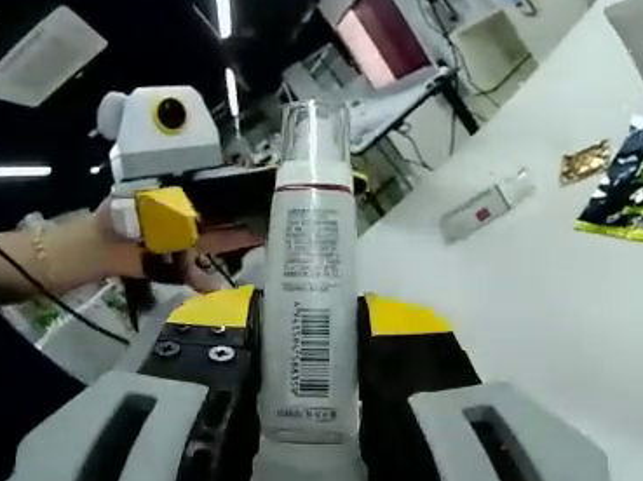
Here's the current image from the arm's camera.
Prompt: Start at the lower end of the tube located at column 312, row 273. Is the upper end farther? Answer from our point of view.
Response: Yes.

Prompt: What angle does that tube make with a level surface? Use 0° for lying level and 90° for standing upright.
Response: 37 degrees.

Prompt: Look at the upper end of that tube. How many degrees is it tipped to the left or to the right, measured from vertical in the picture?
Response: 0 degrees.

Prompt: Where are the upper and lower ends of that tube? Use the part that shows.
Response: column 314, row 101 and column 311, row 441

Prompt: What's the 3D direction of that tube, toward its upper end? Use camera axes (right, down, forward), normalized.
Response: [0.00, -0.94, 0.35]

